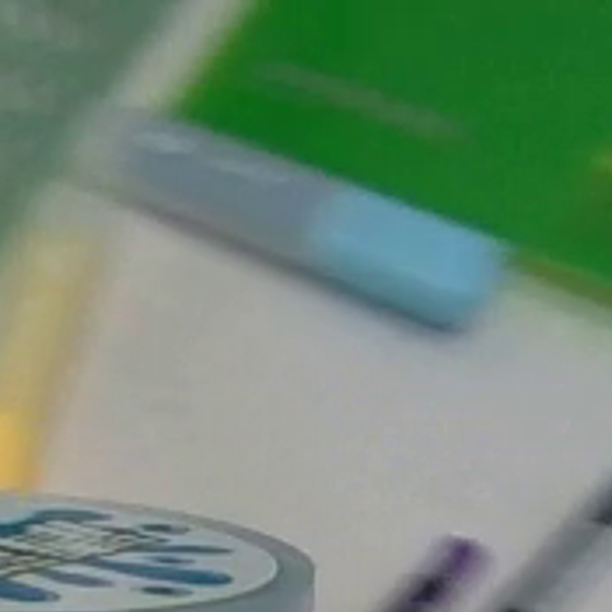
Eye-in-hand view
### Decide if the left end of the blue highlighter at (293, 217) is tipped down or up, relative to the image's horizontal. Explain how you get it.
Ends: left (95, 139); right (493, 296)
Result: up

